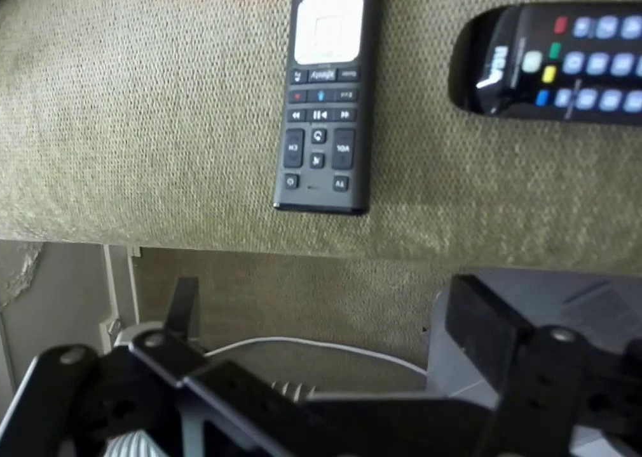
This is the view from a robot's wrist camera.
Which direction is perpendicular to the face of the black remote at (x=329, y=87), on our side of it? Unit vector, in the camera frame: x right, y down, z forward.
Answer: [-0.20, 0.04, -0.98]
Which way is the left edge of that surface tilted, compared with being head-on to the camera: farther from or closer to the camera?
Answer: Farther.
